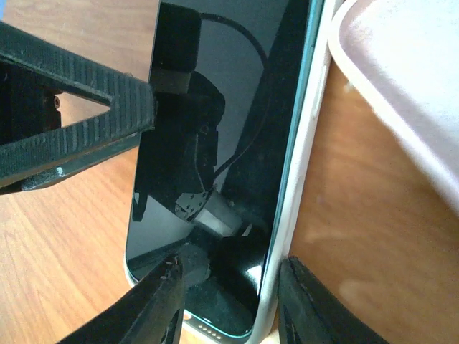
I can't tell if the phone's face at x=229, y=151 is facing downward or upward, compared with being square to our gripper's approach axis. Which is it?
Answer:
Upward.
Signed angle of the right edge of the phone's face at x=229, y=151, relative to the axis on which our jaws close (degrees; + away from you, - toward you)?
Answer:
-32
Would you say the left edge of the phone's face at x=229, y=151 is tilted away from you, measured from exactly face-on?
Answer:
Yes.
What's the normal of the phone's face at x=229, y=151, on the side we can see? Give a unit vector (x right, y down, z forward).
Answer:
(-0.55, -0.02, -0.84)
